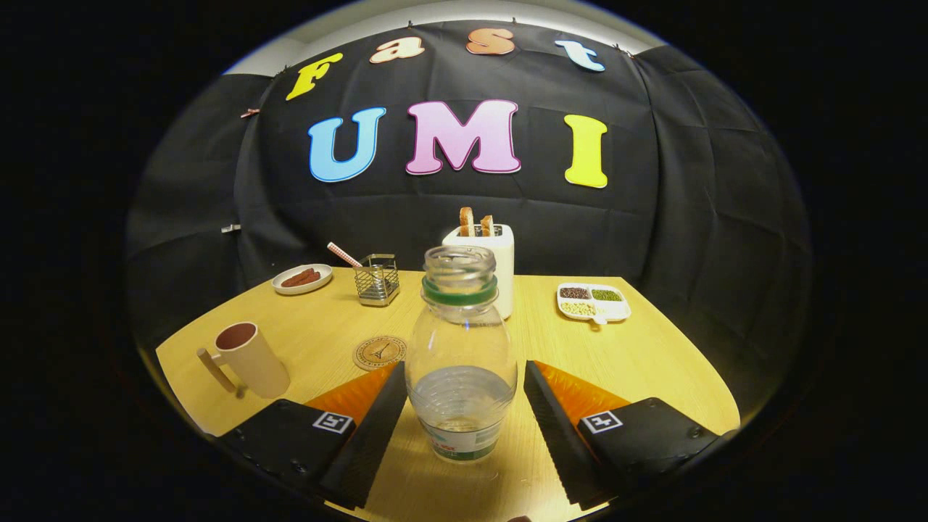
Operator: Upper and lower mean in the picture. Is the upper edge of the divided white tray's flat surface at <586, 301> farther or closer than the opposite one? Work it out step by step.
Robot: Normal (right, down, forward): x=-0.05, y=-0.94, z=-0.34
Result: Farther
